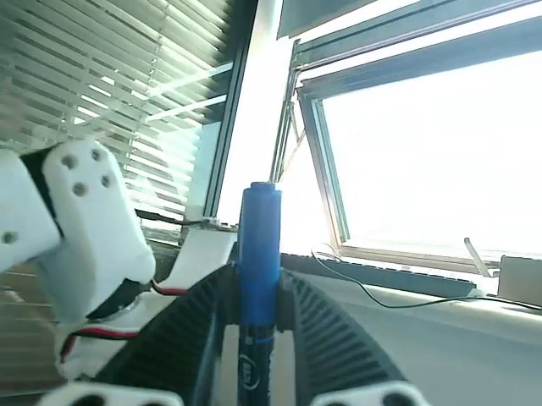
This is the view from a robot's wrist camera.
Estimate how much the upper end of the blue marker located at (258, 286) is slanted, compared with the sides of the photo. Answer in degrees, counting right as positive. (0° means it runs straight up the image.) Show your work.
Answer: Ends: upper (261, 182); lower (253, 405)
Result: 2
